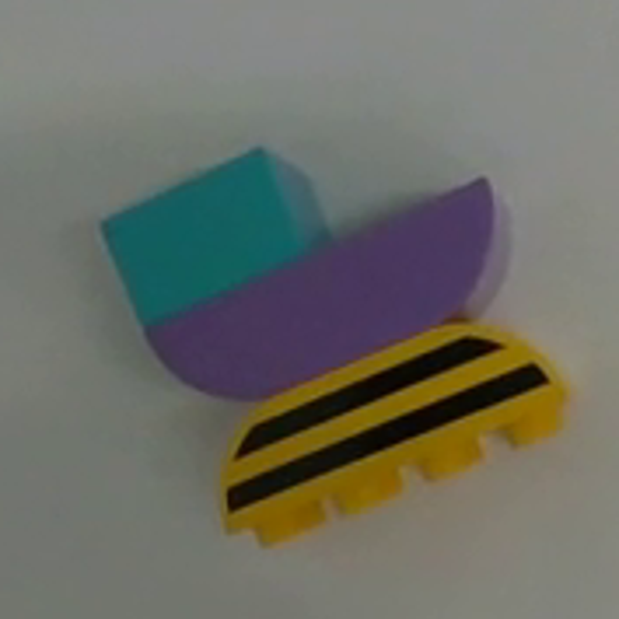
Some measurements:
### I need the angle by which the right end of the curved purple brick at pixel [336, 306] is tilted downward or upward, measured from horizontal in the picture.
Up by 24 degrees.

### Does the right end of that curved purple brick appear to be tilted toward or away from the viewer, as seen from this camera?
Toward.

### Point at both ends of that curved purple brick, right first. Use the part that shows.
[508, 232] and [167, 380]

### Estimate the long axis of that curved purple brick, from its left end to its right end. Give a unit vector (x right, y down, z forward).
x=0.90, y=-0.39, z=-0.19

